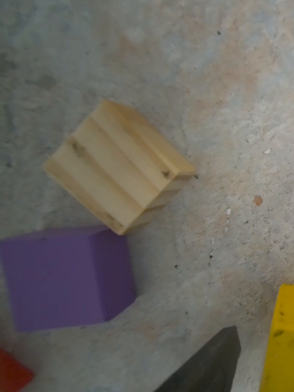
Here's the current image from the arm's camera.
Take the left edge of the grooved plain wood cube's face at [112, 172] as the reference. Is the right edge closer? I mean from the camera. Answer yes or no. Yes.
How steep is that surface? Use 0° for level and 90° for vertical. 0°.
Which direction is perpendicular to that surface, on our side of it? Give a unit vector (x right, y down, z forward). x=-0.51, y=0.12, z=-0.85
